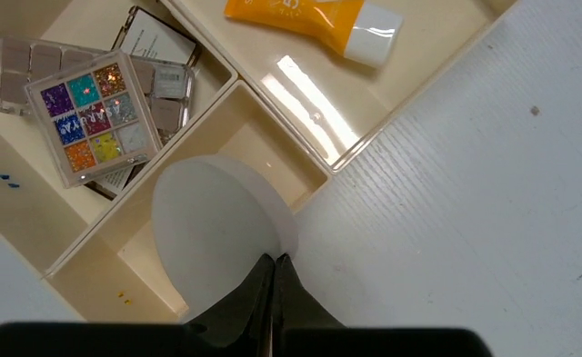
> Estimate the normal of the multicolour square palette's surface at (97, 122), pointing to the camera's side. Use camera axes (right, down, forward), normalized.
x=-0.03, y=0.04, z=-1.00
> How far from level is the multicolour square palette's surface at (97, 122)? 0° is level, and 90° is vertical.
2 deg
